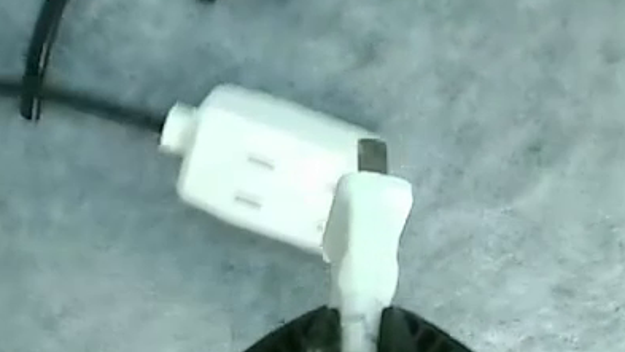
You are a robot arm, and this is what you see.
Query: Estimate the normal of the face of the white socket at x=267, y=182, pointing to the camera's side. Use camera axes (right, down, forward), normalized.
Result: x=-0.16, y=0.43, z=-0.89
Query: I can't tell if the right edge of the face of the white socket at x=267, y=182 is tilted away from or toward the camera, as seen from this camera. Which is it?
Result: Toward the camera.
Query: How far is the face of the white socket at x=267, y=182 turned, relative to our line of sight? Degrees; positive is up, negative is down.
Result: -27
